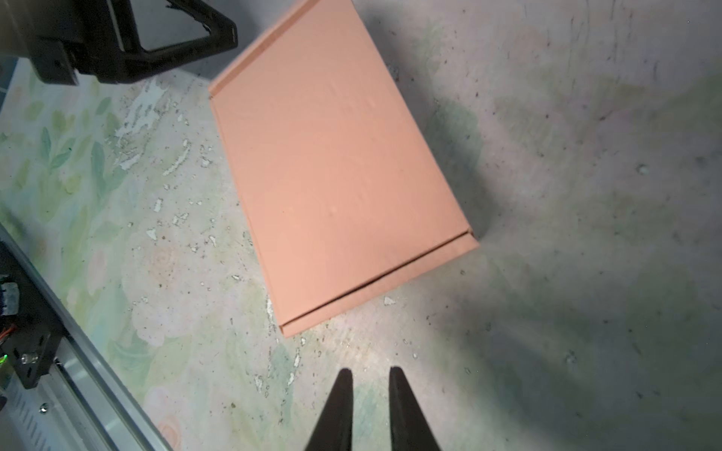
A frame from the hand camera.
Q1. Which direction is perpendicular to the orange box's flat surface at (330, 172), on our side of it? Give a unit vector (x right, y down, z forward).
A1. (-0.37, -0.15, -0.92)

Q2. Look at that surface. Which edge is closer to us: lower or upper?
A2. the lower edge

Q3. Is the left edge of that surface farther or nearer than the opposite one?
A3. farther

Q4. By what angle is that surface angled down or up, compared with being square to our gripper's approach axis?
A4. up by 34 degrees

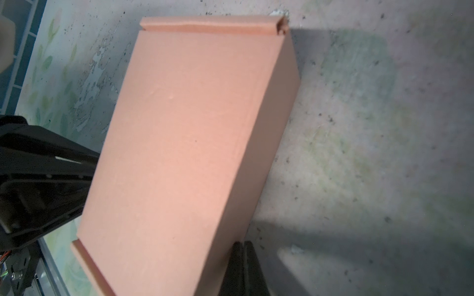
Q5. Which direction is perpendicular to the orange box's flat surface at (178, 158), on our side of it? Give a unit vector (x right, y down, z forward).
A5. (-0.46, -0.17, -0.87)

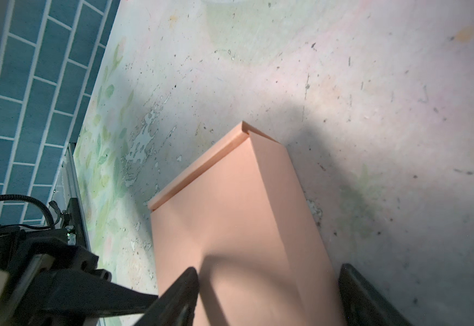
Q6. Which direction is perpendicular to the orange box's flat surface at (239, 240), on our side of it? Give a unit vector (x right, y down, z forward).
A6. (-0.66, -0.17, -0.74)

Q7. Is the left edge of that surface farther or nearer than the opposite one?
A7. farther

